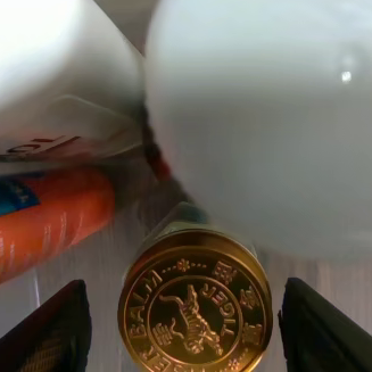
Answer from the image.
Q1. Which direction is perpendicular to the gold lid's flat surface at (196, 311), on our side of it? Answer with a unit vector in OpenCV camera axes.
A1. x=-0.08, y=0.12, z=-0.99

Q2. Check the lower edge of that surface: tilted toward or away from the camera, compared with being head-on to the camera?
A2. away from the camera

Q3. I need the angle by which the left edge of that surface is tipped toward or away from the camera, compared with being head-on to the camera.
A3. 3 degrees away from the camera

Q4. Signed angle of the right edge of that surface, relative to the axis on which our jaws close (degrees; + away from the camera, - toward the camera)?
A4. -4

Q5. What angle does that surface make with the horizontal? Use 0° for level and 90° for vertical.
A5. 2 degrees

